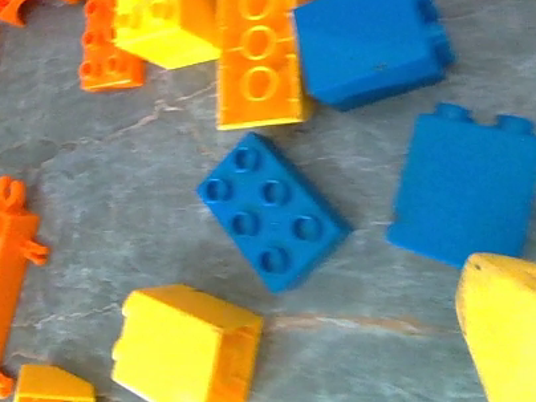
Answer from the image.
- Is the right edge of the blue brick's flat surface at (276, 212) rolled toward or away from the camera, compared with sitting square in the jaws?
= Toward the camera
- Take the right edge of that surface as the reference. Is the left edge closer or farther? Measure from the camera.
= Farther
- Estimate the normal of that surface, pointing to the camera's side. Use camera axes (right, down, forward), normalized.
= [-0.40, -0.05, -0.92]
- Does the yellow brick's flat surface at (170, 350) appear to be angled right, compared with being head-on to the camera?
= No
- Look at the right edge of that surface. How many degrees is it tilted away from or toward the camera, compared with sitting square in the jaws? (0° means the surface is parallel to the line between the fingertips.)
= 32° toward the camera
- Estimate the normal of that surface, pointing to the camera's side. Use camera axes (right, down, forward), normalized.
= [-0.42, -0.03, -0.91]
